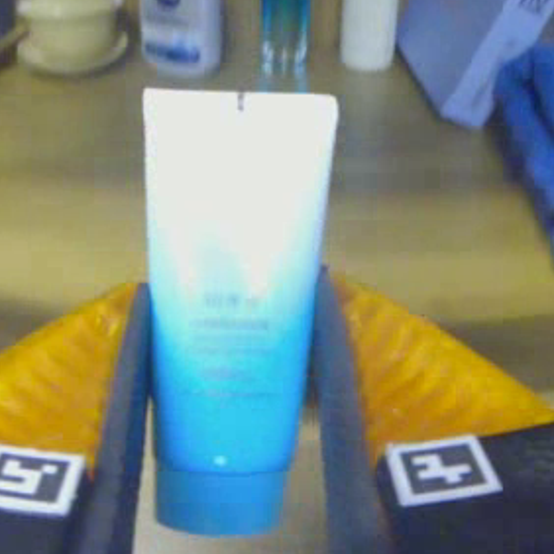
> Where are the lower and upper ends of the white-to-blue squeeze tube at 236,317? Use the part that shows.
222,537 and 249,89
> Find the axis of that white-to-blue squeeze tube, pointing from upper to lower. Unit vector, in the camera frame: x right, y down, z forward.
x=-0.05, y=0.97, z=0.24
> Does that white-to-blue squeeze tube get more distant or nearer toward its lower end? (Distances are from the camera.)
more distant
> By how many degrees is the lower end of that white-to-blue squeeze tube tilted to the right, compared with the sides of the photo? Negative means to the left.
-3
